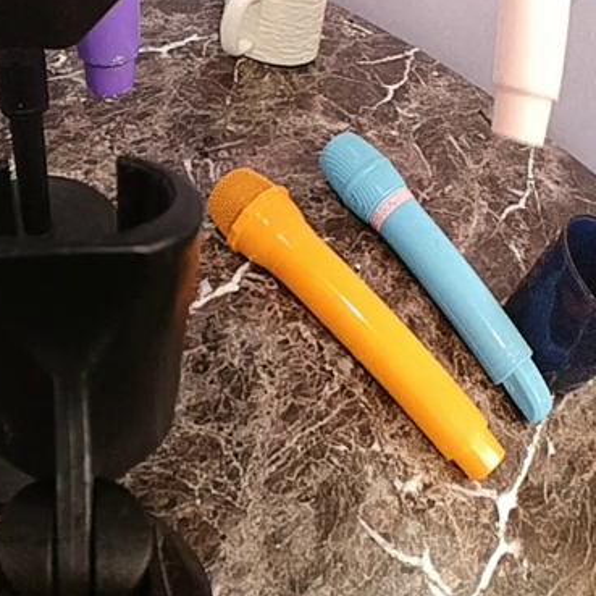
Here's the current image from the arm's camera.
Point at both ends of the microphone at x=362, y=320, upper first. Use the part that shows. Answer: x=220, y=182 and x=492, y=470
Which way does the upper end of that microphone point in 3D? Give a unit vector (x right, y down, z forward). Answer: [-0.70, -0.70, 0.16]
